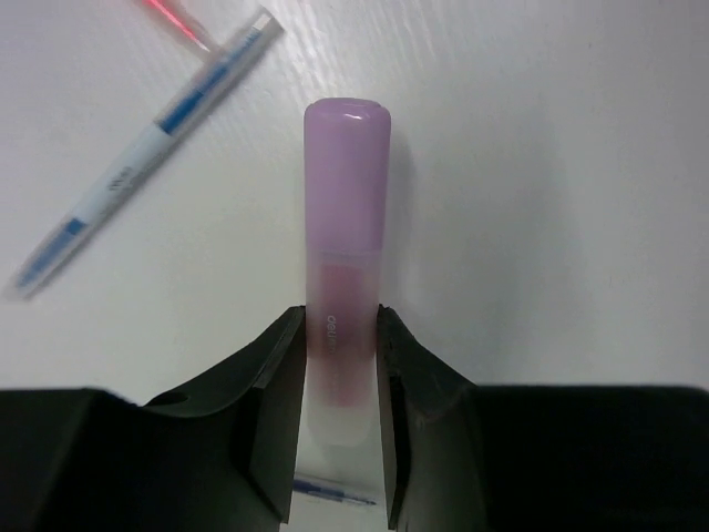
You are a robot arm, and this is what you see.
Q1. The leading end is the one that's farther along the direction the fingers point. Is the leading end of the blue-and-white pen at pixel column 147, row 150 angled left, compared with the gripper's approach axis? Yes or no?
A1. No

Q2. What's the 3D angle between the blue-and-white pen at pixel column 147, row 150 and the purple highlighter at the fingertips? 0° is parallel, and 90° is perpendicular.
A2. 47 degrees

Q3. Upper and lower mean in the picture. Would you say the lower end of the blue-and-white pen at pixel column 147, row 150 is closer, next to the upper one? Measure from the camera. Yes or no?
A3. No

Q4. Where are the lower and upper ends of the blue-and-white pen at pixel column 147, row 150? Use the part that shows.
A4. column 9, row 296 and column 274, row 18

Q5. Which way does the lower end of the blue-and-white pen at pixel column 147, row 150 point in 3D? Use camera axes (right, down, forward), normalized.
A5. [-0.76, 0.61, 0.24]

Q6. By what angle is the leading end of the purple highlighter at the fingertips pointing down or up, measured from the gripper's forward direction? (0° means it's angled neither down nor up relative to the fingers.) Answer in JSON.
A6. {"direction": "up", "degrees": 63}

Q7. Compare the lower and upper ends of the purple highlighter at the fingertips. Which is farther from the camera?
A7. The lower end

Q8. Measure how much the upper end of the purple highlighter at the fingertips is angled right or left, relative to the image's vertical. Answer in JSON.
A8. {"direction": "right", "degrees": 1}

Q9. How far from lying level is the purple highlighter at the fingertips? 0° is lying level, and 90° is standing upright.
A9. 4 degrees

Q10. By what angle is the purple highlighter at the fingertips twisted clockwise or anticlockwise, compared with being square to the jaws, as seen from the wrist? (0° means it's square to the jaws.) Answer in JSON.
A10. {"direction": "clockwise", "degrees": 3}

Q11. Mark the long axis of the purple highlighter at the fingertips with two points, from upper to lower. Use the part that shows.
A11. column 346, row 98 and column 338, row 443

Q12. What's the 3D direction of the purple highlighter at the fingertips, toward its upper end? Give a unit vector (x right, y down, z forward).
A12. [0.03, -0.92, -0.38]

